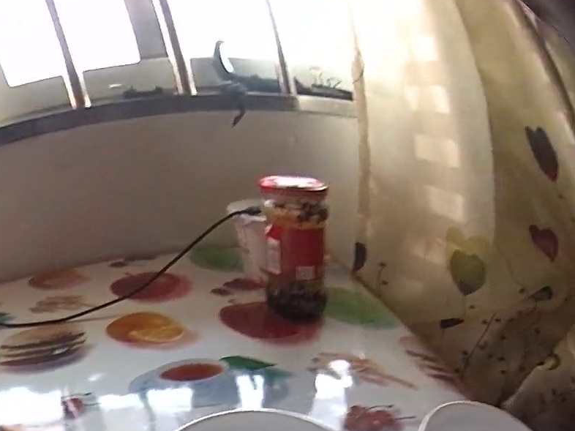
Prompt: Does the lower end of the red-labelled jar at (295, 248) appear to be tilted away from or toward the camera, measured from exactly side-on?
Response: Away from the camera

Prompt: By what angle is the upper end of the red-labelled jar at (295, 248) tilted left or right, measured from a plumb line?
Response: 2 degrees right

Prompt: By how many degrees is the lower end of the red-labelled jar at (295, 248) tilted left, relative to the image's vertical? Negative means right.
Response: 2

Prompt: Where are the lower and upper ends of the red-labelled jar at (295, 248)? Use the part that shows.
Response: (291, 320) and (295, 175)

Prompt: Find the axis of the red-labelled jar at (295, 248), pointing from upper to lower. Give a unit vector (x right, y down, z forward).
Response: [-0.06, 0.97, 0.23]

